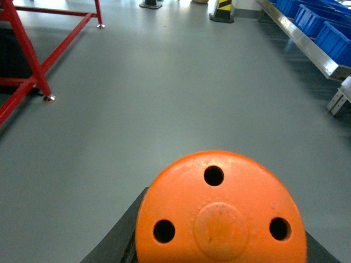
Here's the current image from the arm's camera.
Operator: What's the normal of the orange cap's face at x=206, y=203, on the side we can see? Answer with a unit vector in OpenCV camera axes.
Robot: [-0.10, -0.10, -0.99]
